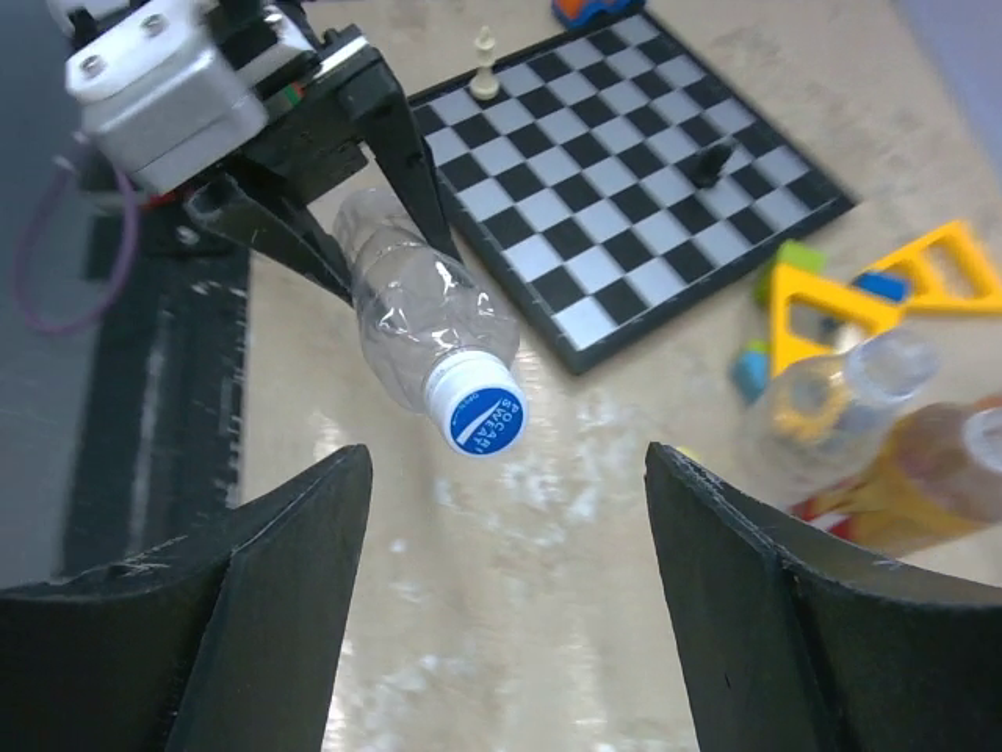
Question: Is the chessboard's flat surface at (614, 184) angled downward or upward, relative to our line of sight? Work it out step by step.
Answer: Normal (right, down, forward): (0.03, -0.43, -0.90)
Result: up

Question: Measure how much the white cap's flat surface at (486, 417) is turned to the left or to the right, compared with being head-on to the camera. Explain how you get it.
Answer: Normal (right, down, forward): (0.29, 0.39, -0.87)
Result: right by 18°

